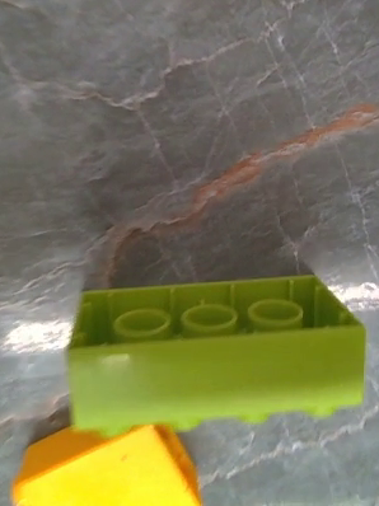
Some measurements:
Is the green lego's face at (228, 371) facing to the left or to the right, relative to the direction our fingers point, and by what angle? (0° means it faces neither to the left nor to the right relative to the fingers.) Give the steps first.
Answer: Normal (right, down, forward): [0.06, 0.28, -0.96]
Fingers: [0.01, -0.52, 0.85]
Result: 4 degrees to the right.
